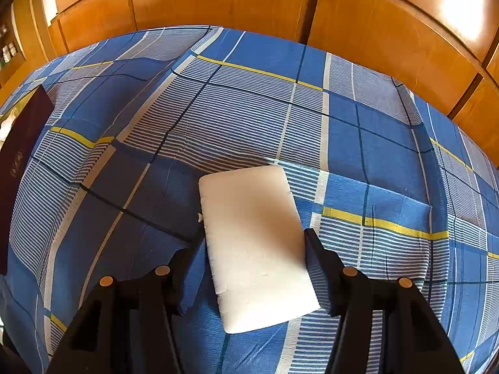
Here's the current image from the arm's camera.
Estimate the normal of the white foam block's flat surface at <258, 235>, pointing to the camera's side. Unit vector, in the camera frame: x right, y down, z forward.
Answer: (0.06, -0.46, -0.89)
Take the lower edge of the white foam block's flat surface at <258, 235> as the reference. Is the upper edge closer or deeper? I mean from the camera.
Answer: deeper
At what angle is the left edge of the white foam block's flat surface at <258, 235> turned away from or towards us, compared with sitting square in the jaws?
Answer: towards by 5 degrees
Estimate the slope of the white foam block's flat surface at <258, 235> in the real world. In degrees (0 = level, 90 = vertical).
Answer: 2 degrees
